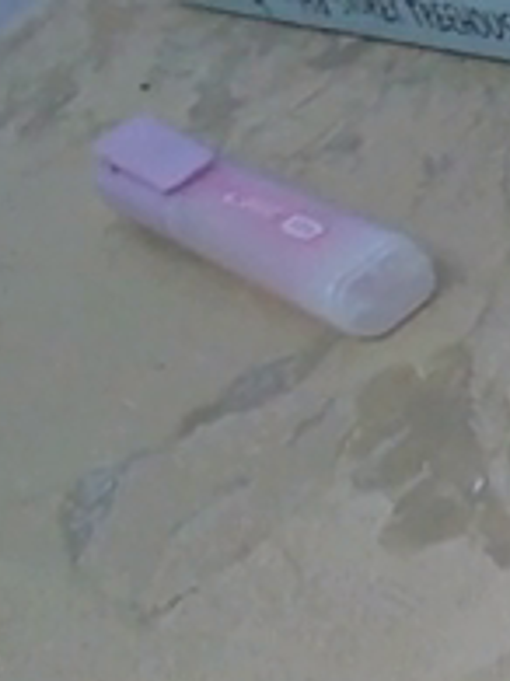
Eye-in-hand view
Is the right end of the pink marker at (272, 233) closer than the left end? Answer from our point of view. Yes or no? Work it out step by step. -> Ends: right (426, 308); left (96, 147)
Axis, left to right (right, down, forward): [0.45, 0.24, -0.86]
Result: Yes.
